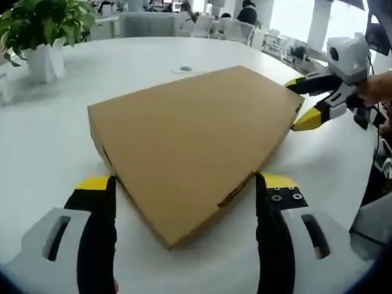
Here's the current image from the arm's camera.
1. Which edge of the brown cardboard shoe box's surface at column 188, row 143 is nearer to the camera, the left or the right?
left
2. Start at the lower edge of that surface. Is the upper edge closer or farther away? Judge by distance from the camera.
farther away
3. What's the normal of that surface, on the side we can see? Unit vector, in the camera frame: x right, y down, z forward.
x=0.16, y=-0.64, z=-0.75
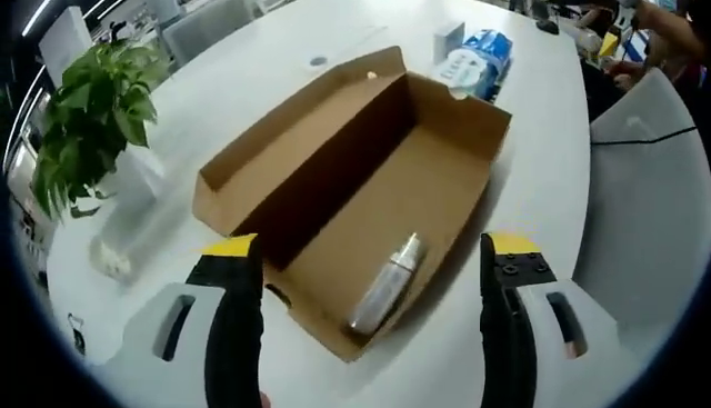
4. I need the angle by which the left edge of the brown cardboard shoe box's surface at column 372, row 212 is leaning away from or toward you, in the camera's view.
2° away
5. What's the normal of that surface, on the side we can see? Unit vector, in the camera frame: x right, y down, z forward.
x=-0.09, y=-0.38, z=-0.92
